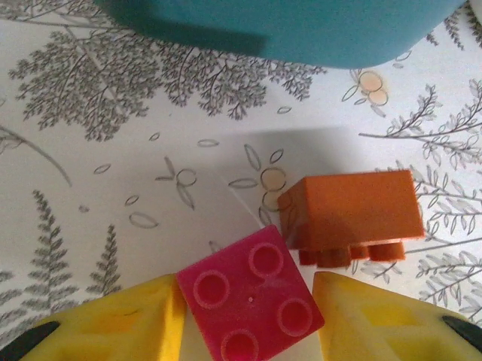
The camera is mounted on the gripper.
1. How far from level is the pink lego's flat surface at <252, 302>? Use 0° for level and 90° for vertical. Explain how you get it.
Normal (right, down, forward): (0.01, -0.22, -0.98)
Up: (0.10, -0.23, -0.97)
Result: 5°
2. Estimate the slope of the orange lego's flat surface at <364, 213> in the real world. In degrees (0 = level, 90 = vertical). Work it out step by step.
Normal (right, down, forward): (0.07, -0.25, -0.96)
Up: (0.10, -0.23, -0.97)
Result: 2°
